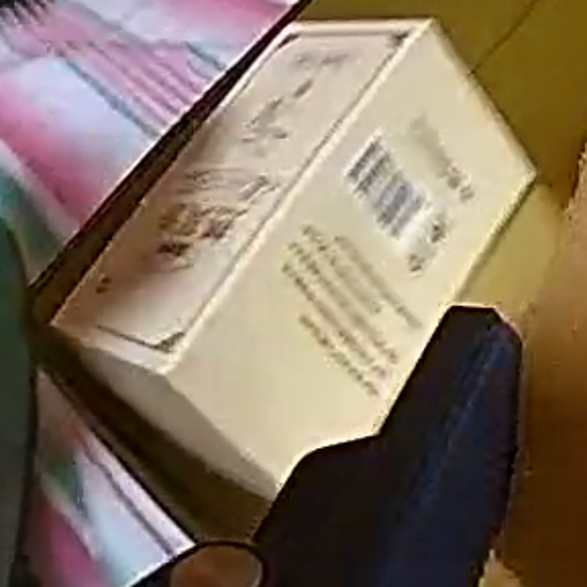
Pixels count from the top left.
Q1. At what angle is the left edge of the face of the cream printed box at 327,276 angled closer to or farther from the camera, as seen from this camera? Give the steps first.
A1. Normal (right, down, forward): (0.52, 0.23, -0.82)
Result: 34° closer

